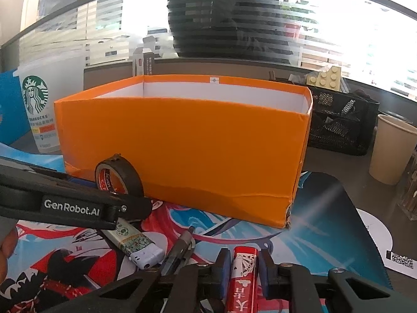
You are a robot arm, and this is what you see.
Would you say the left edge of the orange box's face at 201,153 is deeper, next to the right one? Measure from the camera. yes
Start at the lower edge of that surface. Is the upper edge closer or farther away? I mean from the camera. closer
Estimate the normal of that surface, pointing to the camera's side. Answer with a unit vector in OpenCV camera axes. (-0.36, 0.38, -0.85)
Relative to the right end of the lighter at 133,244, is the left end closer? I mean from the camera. no
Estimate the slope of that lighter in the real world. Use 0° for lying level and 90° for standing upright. 1°
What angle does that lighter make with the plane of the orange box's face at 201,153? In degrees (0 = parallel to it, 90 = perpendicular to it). 19°
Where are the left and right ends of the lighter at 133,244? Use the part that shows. 109,222 and 158,265
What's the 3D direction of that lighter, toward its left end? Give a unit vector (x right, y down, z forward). (-0.76, -0.30, 0.58)
